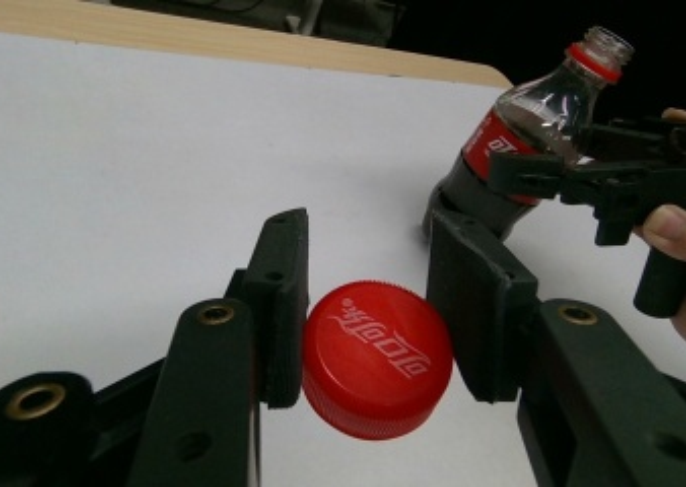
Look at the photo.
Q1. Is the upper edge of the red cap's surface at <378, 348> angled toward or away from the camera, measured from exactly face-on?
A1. Away from the camera.

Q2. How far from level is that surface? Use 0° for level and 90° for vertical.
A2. 17°.

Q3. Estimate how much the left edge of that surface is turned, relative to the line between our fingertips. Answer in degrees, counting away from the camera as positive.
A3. -5

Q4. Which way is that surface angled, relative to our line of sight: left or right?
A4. Right.

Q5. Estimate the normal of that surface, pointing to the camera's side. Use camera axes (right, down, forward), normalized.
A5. [0.10, -0.60, -0.80]

